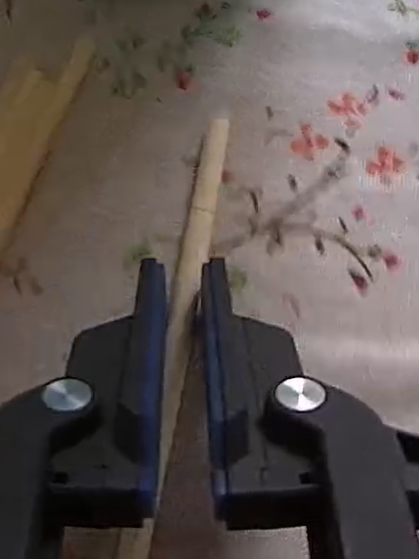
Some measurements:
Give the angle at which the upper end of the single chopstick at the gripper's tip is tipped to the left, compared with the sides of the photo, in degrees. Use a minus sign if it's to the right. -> -9
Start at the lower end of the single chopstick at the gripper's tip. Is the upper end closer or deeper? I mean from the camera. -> Deeper.
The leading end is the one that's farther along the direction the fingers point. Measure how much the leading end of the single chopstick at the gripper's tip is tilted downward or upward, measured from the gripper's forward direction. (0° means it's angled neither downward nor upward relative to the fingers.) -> Up by 39°.
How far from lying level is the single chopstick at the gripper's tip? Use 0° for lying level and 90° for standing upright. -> 1°.
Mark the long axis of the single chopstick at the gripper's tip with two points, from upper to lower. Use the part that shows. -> 215,113 and 154,493
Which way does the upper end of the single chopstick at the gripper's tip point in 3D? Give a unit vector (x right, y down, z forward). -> x=0.13, y=-0.91, z=0.38
